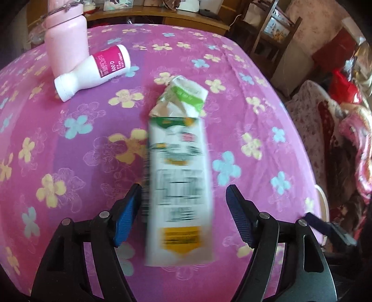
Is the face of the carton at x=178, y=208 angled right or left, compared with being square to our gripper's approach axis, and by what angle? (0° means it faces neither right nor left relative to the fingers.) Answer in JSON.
{"direction": "right", "degrees": 11}
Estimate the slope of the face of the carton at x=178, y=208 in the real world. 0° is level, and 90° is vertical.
5 deg.
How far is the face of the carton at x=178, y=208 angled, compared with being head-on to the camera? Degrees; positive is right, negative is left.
8
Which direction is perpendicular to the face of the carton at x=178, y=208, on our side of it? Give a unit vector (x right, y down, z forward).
[0.18, -0.39, -0.90]
